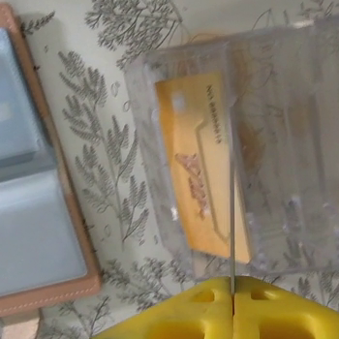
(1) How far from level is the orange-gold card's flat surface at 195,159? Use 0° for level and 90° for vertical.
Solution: 44 degrees
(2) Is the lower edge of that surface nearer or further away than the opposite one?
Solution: further away
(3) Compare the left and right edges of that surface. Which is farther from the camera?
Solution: left
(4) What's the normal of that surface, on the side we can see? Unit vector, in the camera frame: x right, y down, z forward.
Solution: (-0.75, 0.30, -0.59)
